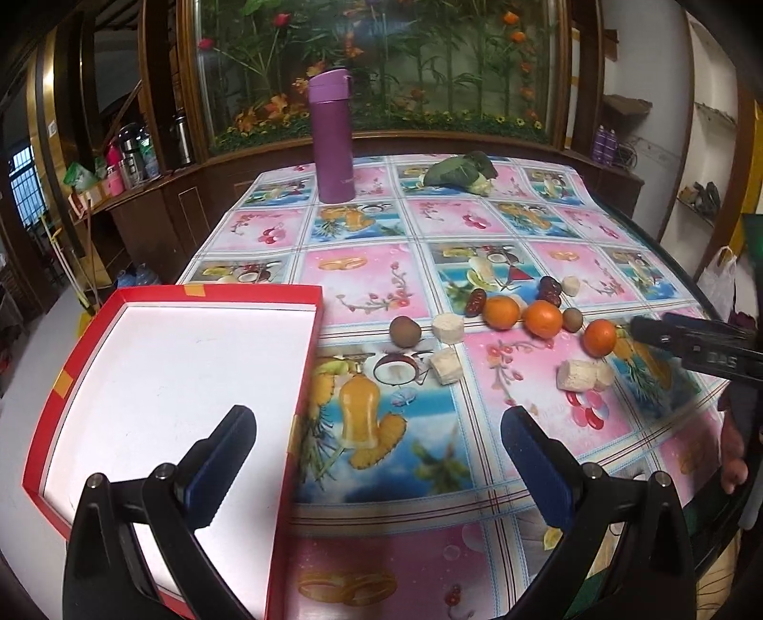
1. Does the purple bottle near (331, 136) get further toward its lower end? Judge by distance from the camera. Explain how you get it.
Ends: lower (338, 203); upper (324, 70)
Axis, upper to lower (right, down, forward): [0.03, 0.72, 0.69]
Result: yes
